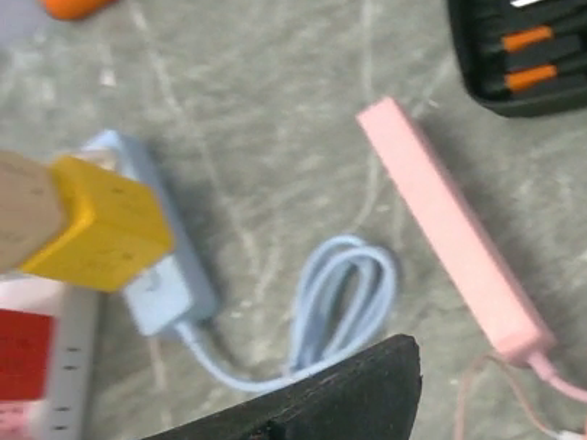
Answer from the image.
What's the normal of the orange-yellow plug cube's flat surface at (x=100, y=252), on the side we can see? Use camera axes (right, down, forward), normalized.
x=0.34, y=0.73, z=-0.60
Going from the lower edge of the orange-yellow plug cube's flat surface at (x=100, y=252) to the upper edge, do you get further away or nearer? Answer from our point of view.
nearer
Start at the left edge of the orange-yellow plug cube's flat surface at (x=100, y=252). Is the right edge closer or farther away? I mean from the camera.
farther away
